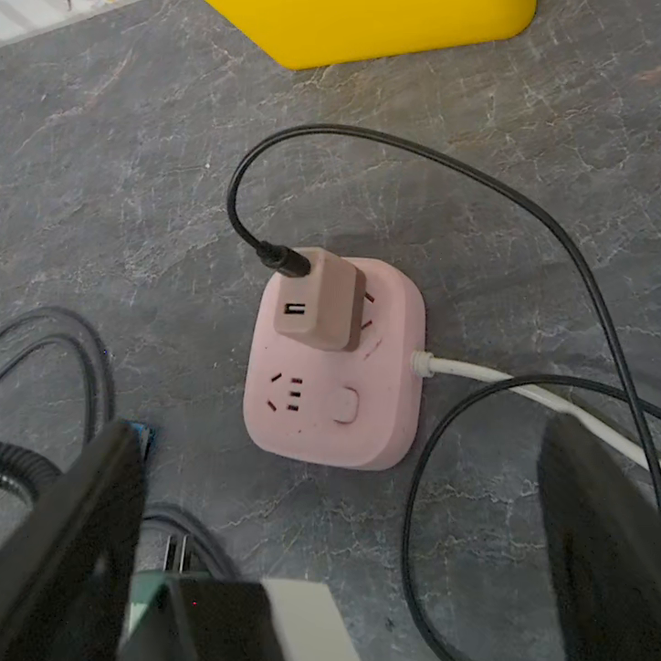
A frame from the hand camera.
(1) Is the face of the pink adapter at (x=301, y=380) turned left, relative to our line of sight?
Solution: Yes
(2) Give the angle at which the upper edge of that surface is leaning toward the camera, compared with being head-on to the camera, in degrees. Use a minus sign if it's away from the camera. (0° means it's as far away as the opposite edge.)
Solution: -11
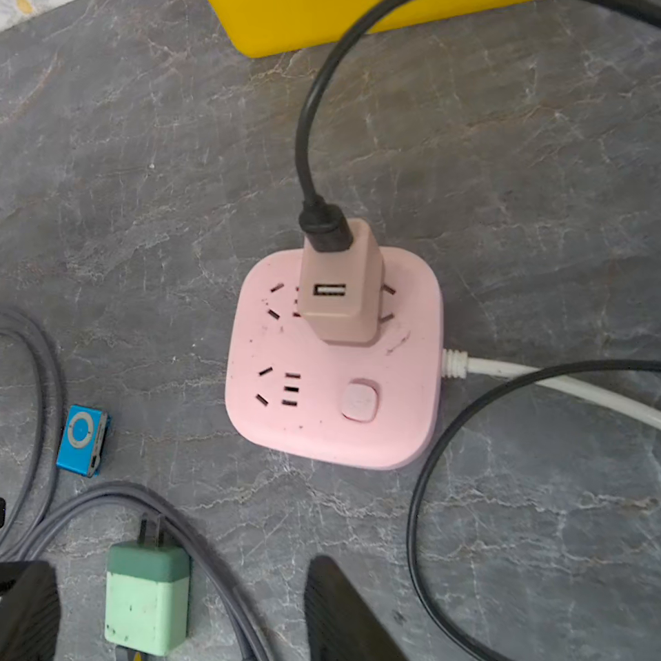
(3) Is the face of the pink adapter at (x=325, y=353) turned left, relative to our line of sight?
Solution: Yes
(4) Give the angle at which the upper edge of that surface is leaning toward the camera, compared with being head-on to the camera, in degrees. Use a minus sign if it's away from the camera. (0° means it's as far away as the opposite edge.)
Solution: -15
